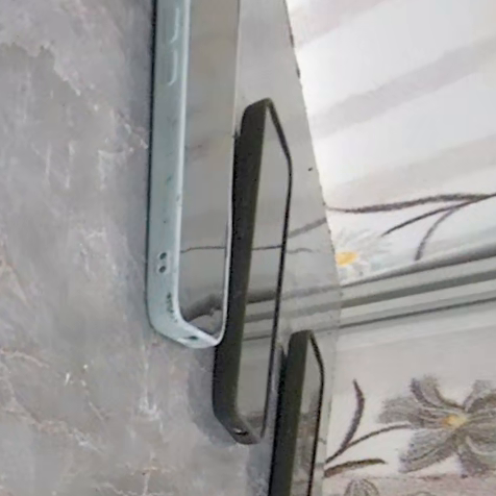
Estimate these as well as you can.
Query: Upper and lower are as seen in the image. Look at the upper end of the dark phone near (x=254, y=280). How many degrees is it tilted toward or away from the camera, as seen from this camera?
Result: 21° away from the camera.
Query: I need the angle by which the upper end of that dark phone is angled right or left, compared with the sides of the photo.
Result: 5° right.
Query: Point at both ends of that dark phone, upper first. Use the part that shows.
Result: (x=269, y=97) and (x=241, y=443)
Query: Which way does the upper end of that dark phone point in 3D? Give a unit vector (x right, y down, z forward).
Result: [-0.05, -0.92, 0.39]
